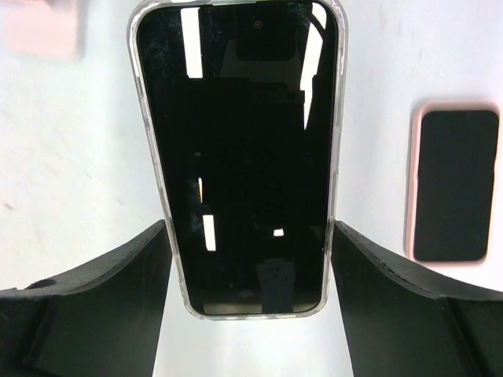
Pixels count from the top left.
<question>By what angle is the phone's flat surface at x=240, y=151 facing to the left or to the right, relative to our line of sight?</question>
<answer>To the left by 1°.</answer>
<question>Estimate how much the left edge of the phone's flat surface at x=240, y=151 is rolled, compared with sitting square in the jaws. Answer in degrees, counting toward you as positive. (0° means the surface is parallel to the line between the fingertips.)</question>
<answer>1</answer>
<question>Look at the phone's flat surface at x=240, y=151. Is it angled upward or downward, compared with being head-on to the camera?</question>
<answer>Downward.</answer>
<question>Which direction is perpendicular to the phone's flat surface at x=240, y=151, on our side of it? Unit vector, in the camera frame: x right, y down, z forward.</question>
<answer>(0.01, 0.46, -0.89)</answer>
